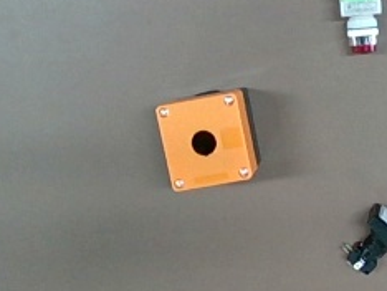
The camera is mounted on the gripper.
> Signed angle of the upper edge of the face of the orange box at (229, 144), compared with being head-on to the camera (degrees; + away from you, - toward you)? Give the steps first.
Normal (right, down, forward): x=-0.22, y=0.16, z=-0.96
Result: -9
